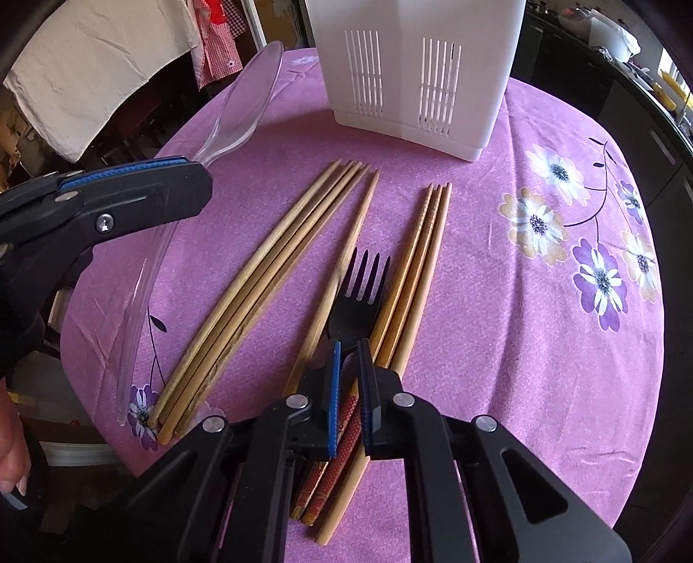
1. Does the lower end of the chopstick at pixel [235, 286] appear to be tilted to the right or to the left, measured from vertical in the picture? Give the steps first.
Ends: lower [151, 424]; upper [340, 160]
Result: To the left.
